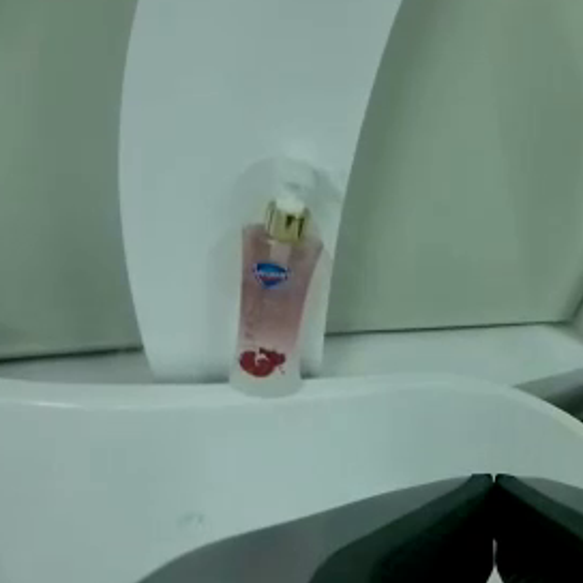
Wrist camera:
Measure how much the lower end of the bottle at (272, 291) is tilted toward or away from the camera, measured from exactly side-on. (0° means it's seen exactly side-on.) 27 degrees away
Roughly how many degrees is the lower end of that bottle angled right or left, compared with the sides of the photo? 8 degrees left
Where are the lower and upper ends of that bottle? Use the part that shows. (263, 395) and (291, 188)
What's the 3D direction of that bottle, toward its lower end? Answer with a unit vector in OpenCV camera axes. (-0.14, 0.90, 0.42)
